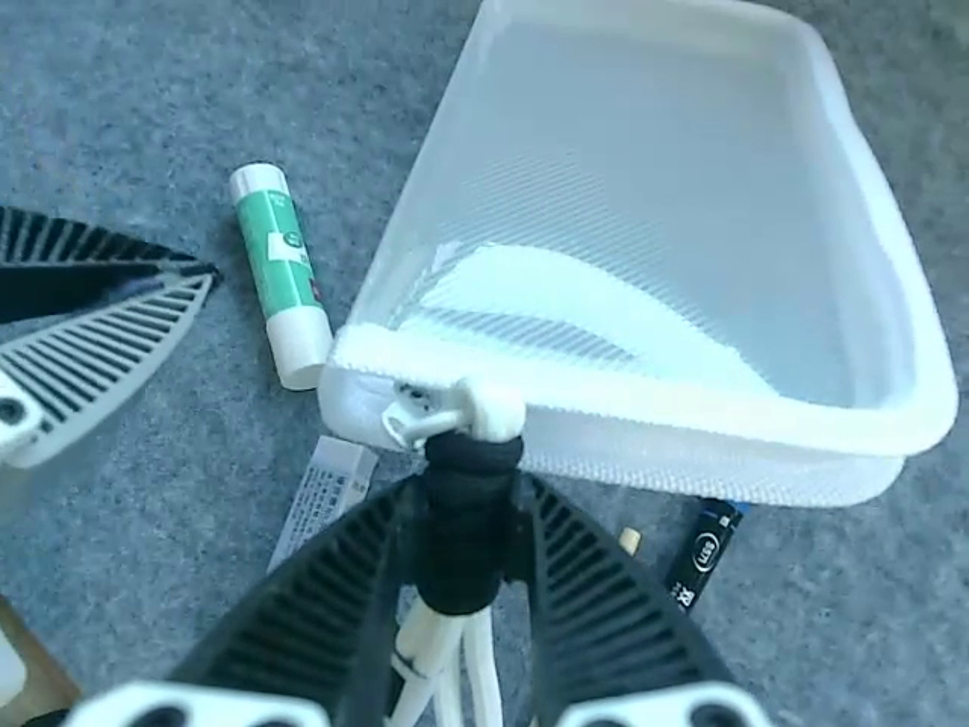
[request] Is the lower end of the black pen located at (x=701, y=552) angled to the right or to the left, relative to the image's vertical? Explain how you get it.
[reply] Ends: lower (x=674, y=604); upper (x=728, y=500)
Result: Left.
